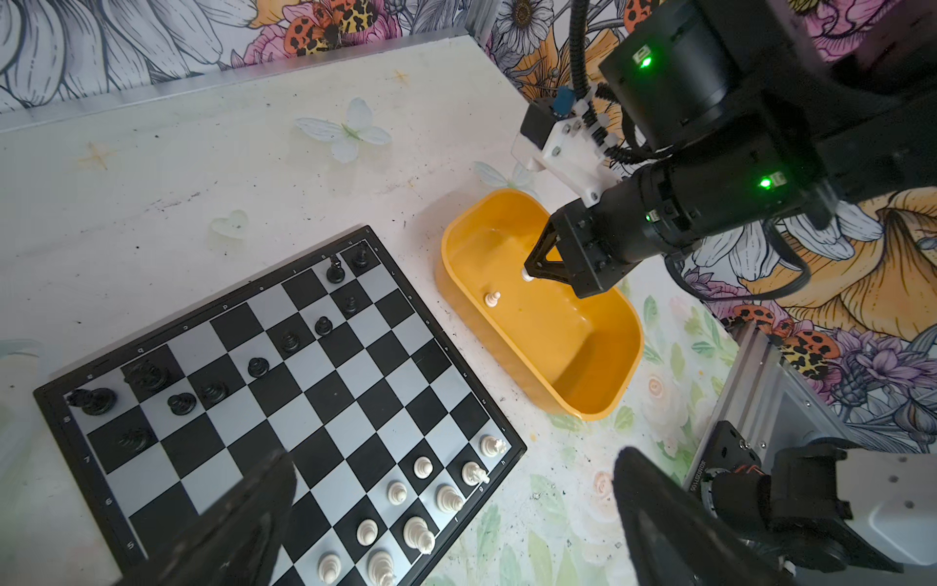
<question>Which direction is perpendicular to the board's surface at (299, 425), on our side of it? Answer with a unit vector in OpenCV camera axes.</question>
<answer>[0.35, -0.39, -0.85]</answer>
